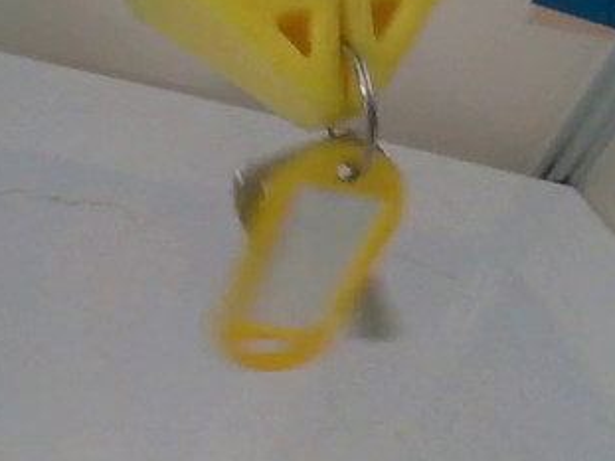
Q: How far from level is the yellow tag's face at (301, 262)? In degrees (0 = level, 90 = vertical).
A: 88°
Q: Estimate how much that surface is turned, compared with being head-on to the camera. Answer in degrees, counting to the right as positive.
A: 8
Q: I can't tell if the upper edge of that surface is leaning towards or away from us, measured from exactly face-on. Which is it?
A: towards
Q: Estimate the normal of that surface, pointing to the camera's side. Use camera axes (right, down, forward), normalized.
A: (0.13, 0.51, -0.85)
